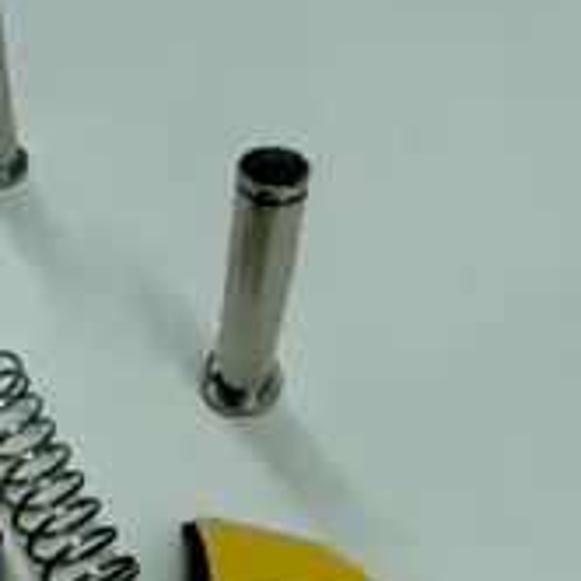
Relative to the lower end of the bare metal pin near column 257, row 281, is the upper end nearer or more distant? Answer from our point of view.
Nearer
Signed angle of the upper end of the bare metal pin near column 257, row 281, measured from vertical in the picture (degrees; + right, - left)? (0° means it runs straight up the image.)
8
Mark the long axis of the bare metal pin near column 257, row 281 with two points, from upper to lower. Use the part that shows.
column 275, row 147 and column 235, row 415
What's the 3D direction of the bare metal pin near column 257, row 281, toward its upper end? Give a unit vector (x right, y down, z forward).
(0.13, -0.66, -0.74)
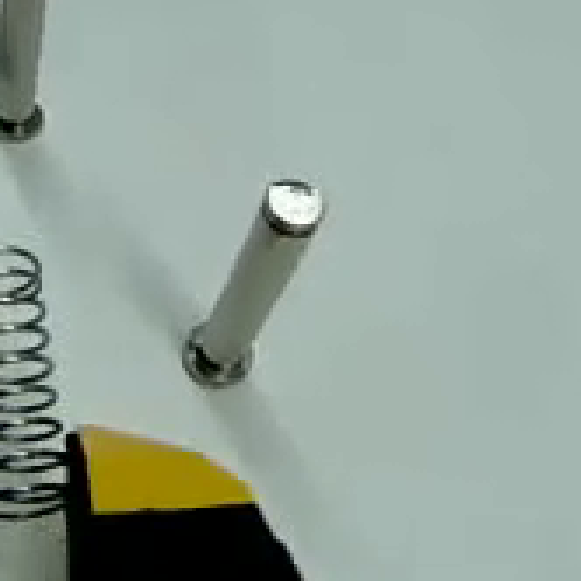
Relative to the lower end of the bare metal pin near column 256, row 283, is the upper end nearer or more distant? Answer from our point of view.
Nearer
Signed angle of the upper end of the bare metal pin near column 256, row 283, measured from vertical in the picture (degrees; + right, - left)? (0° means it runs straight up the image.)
28
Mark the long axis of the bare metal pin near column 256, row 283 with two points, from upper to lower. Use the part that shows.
column 307, row 182 and column 200, row 383
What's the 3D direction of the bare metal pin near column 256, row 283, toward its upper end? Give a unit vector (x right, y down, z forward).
(0.32, -0.55, -0.77)
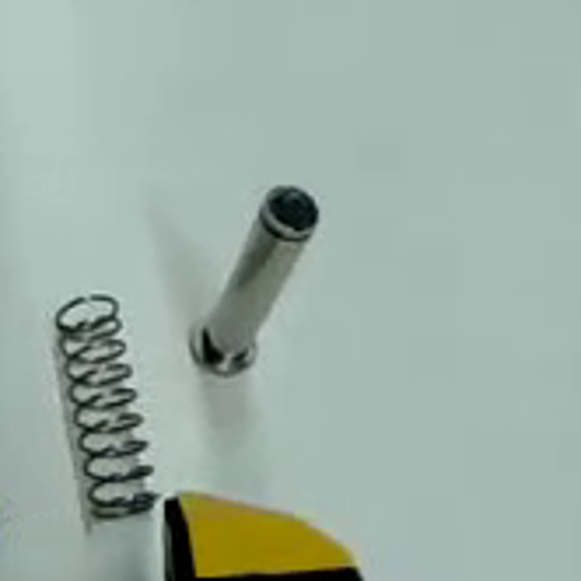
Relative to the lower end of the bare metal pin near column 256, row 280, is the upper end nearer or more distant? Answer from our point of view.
Nearer
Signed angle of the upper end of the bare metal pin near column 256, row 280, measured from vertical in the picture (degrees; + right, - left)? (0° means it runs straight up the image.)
26
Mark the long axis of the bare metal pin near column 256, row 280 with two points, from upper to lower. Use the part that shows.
column 299, row 189 and column 210, row 370
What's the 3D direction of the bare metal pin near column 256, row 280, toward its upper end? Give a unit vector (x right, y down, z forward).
(0.30, -0.53, -0.79)
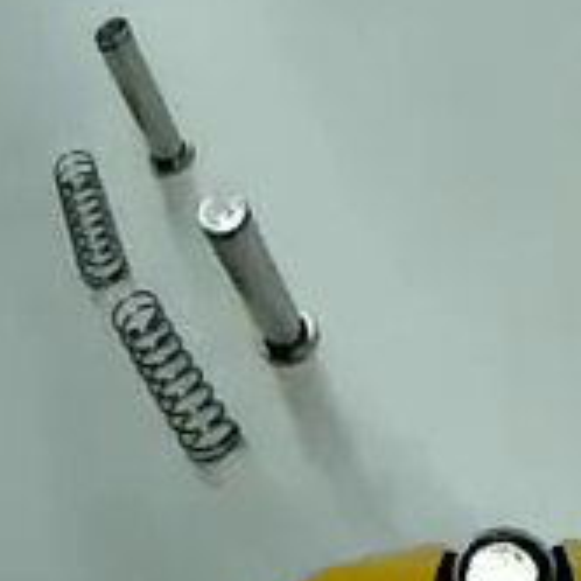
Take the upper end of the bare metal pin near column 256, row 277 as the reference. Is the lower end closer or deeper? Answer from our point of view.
Deeper
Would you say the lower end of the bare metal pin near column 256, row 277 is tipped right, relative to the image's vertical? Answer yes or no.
Yes
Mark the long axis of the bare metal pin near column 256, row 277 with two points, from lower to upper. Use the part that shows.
column 302, row 359 and column 213, row 194
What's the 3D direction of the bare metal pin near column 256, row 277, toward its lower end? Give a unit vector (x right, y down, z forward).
(0.25, 0.51, 0.82)
